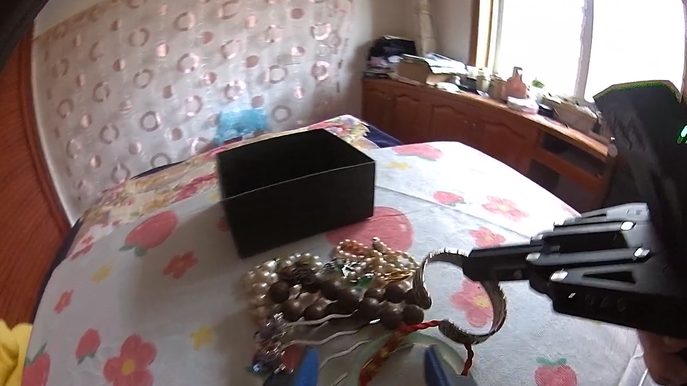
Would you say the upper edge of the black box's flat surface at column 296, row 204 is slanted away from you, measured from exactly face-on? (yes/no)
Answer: No.
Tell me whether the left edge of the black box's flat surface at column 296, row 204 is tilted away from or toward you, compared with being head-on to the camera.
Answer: Toward me.
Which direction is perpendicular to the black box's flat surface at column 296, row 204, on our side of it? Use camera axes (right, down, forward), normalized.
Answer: [0.42, 0.43, -0.80]
